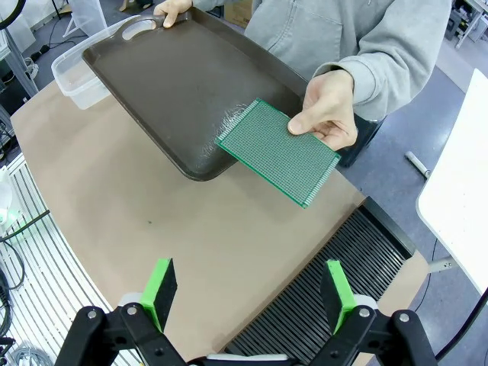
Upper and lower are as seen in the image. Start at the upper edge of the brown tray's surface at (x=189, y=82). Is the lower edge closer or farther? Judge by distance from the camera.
Closer.
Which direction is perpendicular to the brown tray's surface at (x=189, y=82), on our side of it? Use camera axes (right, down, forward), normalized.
x=0.18, y=-0.41, z=-0.89
